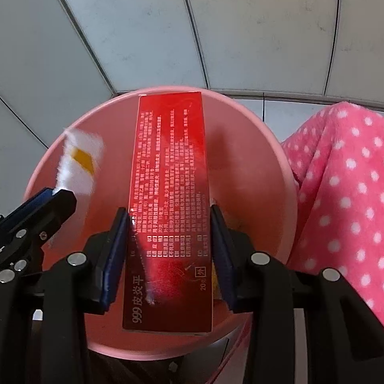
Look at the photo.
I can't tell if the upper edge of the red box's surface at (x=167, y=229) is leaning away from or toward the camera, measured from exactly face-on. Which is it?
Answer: away
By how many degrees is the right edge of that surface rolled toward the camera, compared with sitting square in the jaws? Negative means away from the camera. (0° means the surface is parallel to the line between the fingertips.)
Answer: 7
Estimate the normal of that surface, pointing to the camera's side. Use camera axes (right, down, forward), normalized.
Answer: (-0.02, -0.34, -0.94)
